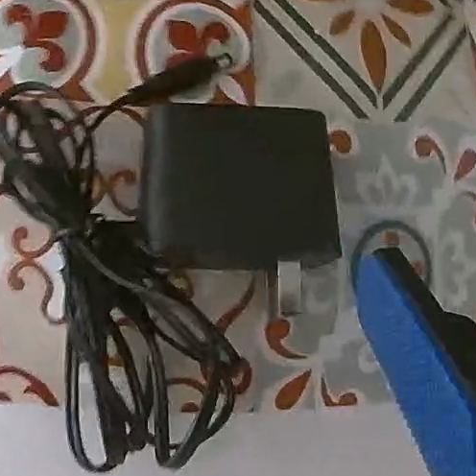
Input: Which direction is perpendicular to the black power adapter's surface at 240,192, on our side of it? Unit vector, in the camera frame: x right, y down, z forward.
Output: [0.20, -0.22, -0.95]
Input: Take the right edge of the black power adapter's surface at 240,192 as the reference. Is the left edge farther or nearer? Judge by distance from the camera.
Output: nearer
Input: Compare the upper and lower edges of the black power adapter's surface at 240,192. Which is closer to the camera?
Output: the lower edge
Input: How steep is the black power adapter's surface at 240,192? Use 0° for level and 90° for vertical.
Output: 4°
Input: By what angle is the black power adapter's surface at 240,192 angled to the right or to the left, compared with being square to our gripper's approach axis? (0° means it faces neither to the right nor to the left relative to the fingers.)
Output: to the right by 5°
